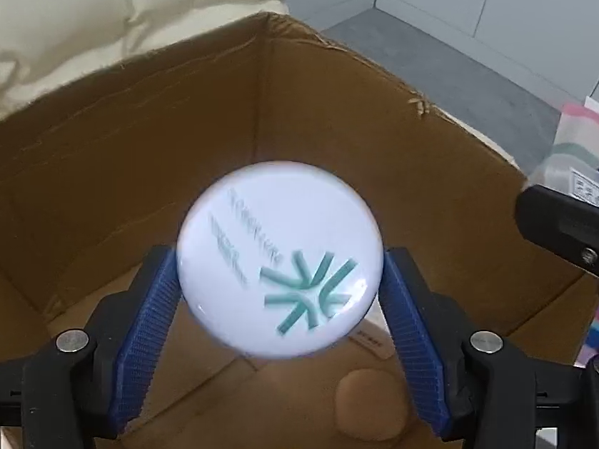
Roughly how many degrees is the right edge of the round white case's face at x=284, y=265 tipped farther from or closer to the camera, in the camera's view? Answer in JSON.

{"direction": "none", "degrees": 0}

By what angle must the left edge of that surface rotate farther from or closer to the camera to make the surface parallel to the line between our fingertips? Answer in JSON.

{"turn": "closer", "degrees": 2}

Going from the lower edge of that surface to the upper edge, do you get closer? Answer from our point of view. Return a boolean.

false

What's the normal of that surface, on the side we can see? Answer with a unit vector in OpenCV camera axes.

(0.03, -0.36, -0.93)

